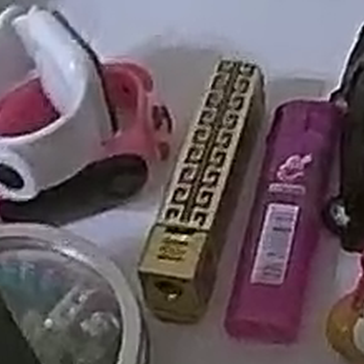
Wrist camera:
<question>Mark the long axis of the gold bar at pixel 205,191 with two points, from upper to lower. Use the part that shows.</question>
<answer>252,62 and 159,320</answer>
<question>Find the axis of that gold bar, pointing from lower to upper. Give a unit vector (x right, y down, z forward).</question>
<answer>[0.29, -0.75, 0.59]</answer>
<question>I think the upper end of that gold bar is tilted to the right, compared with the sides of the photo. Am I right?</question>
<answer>Yep</answer>
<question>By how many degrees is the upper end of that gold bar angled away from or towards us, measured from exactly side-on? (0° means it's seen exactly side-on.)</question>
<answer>37° away from us</answer>
